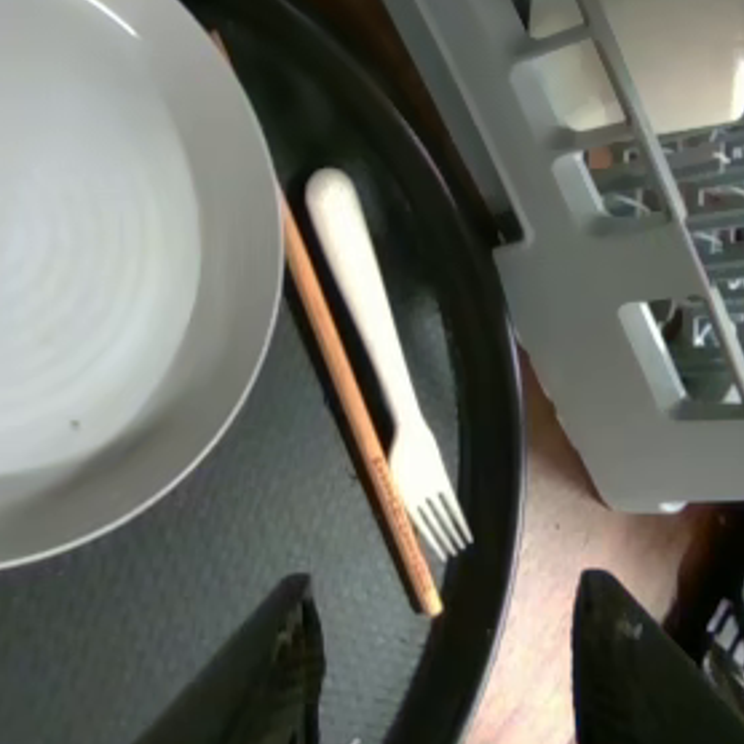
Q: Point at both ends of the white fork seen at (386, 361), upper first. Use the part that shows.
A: (323, 169) and (449, 556)
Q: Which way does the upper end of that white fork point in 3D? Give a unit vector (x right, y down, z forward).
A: [-0.31, -0.92, -0.24]
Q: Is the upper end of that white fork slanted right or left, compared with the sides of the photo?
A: left
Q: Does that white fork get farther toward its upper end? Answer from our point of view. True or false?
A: false
